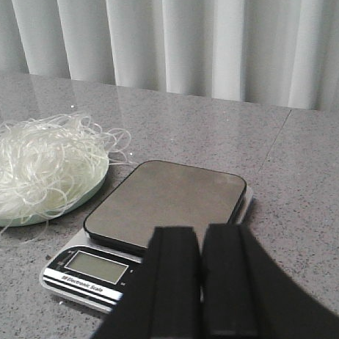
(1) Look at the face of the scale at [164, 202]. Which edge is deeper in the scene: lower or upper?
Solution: Upper
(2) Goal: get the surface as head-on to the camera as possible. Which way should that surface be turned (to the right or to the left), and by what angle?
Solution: Turn it 6° right
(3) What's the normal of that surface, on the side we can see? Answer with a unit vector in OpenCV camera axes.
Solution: [-0.05, -0.83, -0.55]
